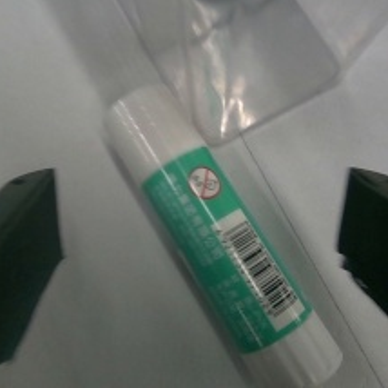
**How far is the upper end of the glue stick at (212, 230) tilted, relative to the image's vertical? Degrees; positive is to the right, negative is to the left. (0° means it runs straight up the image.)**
-33

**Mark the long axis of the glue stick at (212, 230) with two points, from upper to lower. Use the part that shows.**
(125, 96) and (314, 386)

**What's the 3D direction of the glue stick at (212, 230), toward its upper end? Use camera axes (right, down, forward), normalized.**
x=-0.54, y=-0.83, z=0.16

